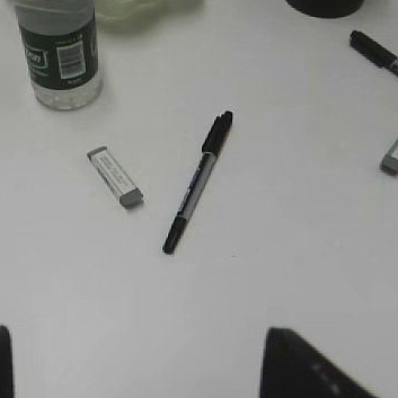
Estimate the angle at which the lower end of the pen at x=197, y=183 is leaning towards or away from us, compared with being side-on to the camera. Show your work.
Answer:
Ends: lower x=167, y=254; upper x=228, y=111
Axis, upper to lower (right, down, forward): x=-0.31, y=0.76, z=-0.57
Result: 37 degrees towards
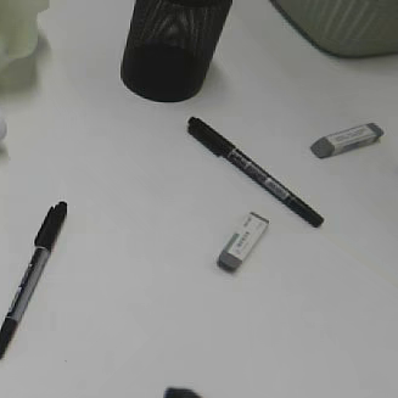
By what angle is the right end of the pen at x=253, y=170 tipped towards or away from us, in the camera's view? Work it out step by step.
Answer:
Ends: right x=321, y=223; left x=188, y=120
Axis, left to right (right, down, forward): x=0.71, y=0.63, z=-0.30
Result: 16 degrees towards
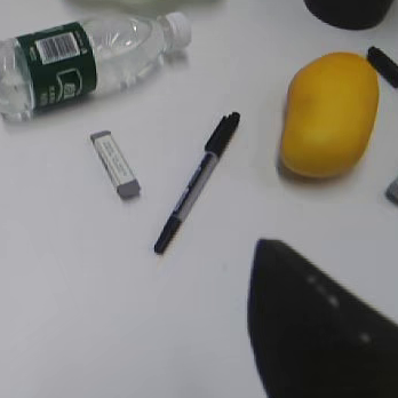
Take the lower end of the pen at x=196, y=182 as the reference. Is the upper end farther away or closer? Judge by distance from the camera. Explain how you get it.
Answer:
Ends: upper x=236, y=112; lower x=158, y=253
Axis, lower to upper (right, down, forward): x=0.40, y=-0.75, z=0.53
Result: farther away
